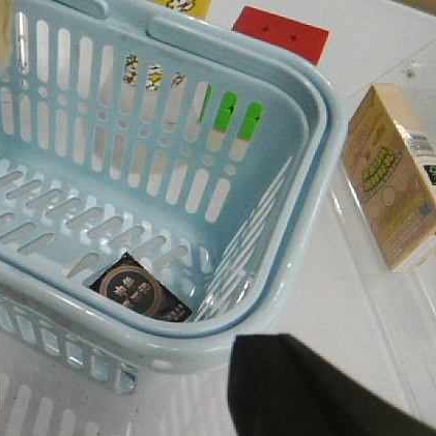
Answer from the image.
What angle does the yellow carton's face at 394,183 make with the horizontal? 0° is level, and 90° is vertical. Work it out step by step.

Normal (right, down, forward): x=-0.95, y=0.01, z=-0.31
Up: x=0.24, y=-0.57, z=-0.78
Result: 90°

